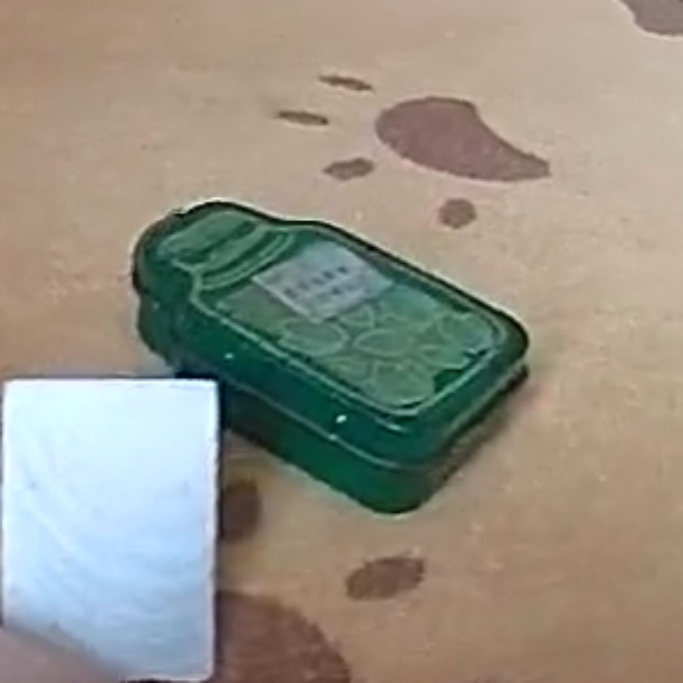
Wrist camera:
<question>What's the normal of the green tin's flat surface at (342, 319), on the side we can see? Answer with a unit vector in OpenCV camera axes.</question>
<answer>(0.17, -0.79, -0.60)</answer>
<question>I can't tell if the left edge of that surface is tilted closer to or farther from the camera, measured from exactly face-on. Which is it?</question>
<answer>Closer</answer>
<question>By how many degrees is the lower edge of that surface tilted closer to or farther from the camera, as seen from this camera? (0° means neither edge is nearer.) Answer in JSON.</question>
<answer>{"direction": "closer", "degrees": 54}</answer>
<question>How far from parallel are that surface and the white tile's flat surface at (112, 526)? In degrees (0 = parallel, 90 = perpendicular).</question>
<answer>43 deg</answer>
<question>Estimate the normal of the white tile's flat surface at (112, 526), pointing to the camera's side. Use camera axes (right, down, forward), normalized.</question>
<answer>(0.22, -0.16, -0.96)</answer>
